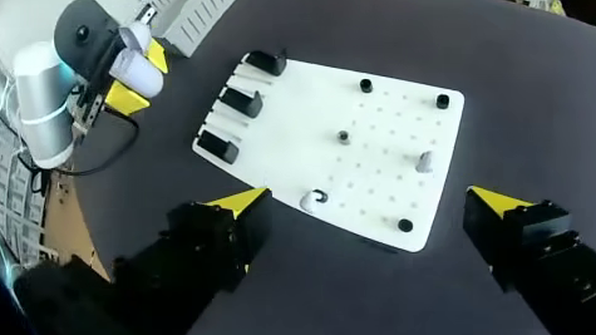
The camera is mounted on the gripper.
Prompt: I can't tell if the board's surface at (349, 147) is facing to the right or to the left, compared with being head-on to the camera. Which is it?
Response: Left.

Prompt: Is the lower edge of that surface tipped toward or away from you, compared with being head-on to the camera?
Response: Toward.

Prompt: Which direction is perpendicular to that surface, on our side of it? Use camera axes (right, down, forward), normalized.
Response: [-0.42, -0.29, -0.86]

